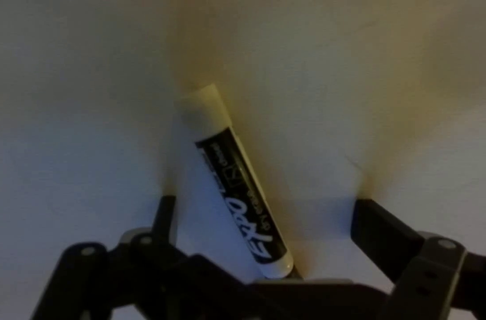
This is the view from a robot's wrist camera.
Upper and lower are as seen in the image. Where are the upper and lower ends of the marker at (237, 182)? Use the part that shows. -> (195, 90) and (281, 281)
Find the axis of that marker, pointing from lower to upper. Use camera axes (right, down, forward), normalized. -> (-0.38, -0.89, -0.26)
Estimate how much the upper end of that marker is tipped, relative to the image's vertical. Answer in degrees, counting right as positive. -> -24
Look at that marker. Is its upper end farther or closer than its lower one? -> closer
